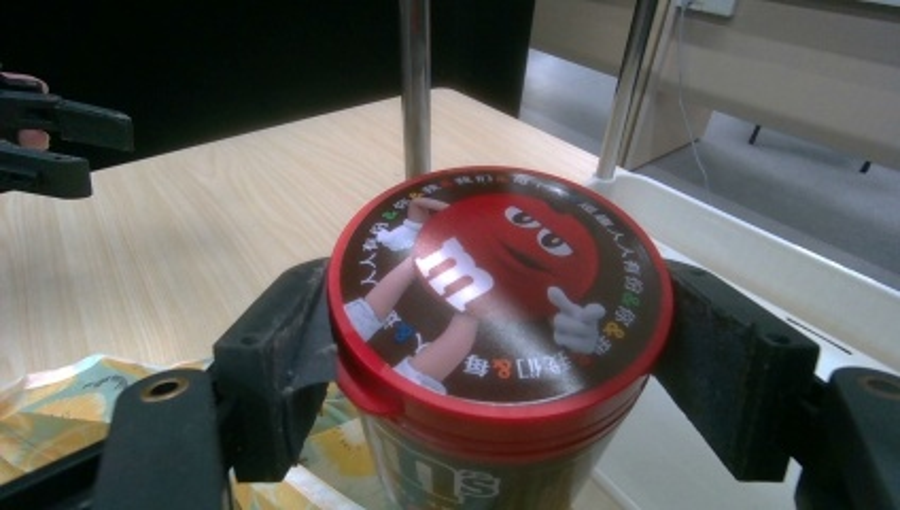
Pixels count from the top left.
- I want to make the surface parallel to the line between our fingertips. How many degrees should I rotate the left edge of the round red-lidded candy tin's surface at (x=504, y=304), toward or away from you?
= Turn it 2 deg away from me.
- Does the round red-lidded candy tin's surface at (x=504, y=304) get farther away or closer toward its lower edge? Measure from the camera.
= Closer.
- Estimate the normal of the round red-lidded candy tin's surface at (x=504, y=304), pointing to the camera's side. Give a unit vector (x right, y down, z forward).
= [0.04, -0.70, -0.72]
